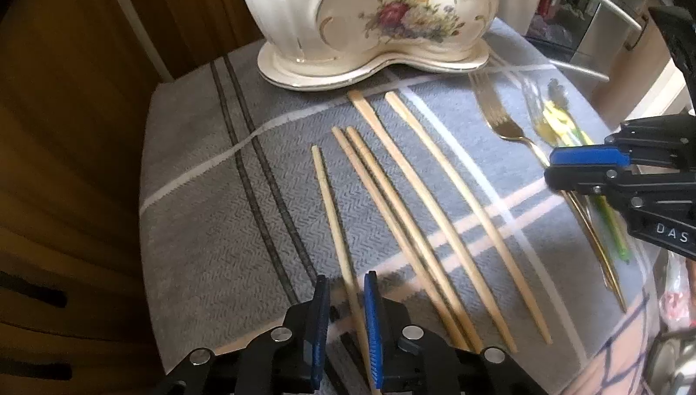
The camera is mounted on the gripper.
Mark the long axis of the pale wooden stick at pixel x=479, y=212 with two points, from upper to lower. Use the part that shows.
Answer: x=387, y=92 and x=550, y=344
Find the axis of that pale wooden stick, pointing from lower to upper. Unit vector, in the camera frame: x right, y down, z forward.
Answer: x=-0.45, y=-0.80, z=0.40
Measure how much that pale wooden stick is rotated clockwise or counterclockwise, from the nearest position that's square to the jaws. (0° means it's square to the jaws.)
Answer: 33° counterclockwise
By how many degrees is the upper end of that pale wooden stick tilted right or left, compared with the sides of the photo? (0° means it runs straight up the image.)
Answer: 33° left
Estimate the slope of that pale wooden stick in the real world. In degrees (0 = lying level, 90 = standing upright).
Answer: 0°
